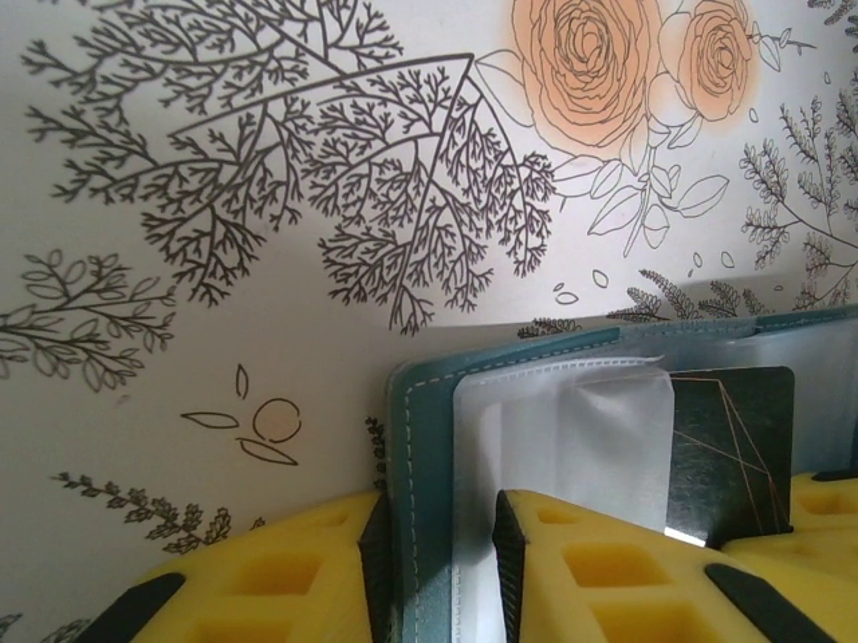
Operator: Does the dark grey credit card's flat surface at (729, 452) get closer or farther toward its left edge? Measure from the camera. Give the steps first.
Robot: Normal (right, down, forward): [0.17, 0.10, -0.98]
Result: closer
